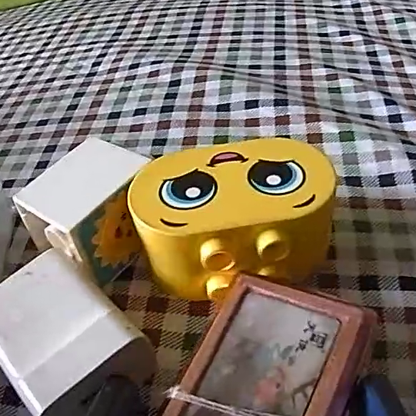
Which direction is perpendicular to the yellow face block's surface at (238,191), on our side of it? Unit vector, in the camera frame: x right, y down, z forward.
x=-0.11, y=-0.70, z=-0.70
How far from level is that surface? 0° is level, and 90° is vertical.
1 deg
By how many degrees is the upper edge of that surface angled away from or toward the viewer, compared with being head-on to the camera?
47 deg away from the viewer
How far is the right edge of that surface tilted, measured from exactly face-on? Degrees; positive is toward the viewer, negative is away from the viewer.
5
